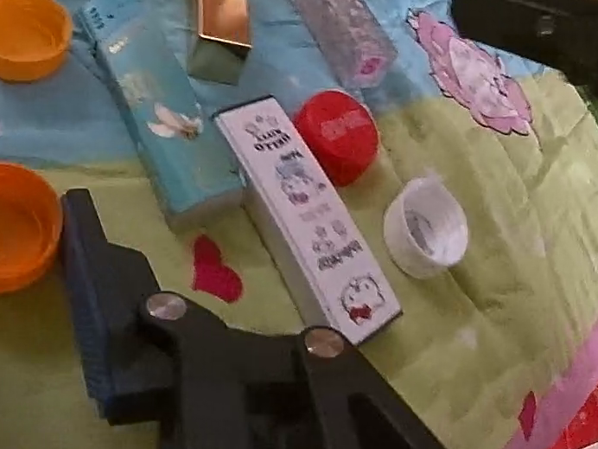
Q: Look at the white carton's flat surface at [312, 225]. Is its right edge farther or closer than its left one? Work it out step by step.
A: Normal (right, down, forward): (0.47, -0.45, -0.76)
Result: farther
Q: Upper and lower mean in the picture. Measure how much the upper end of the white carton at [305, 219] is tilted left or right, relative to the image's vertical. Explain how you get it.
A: Ends: upper [240, 99]; lower [360, 342]
Result: 26° left
